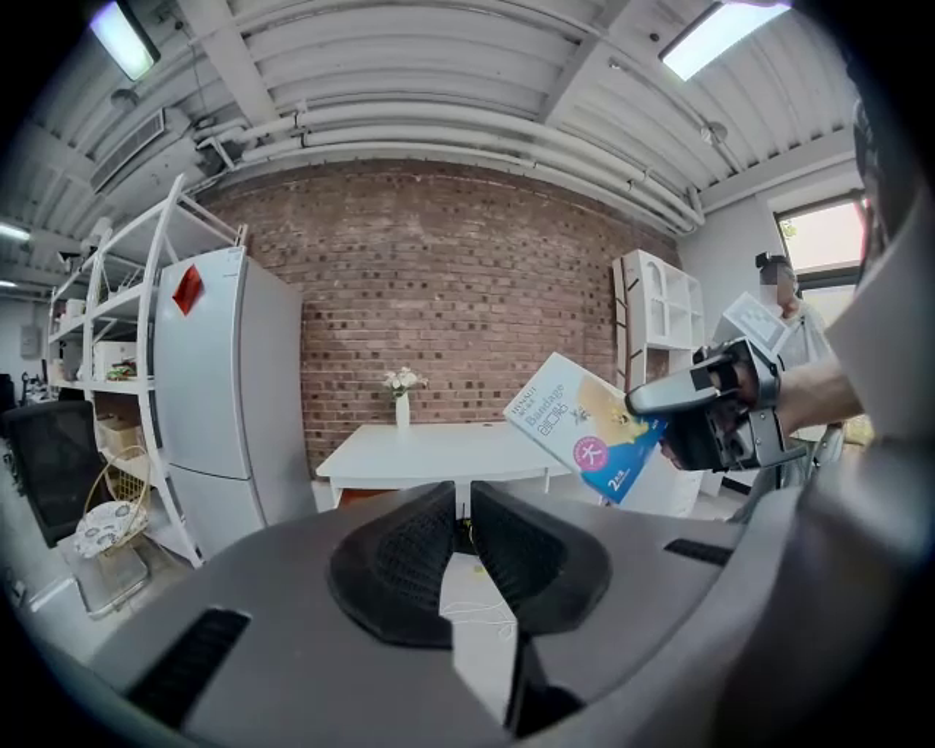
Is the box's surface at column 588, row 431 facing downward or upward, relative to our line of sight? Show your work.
Normal (right, down, forward): x=-0.30, y=-0.41, z=-0.86
Result: Up.

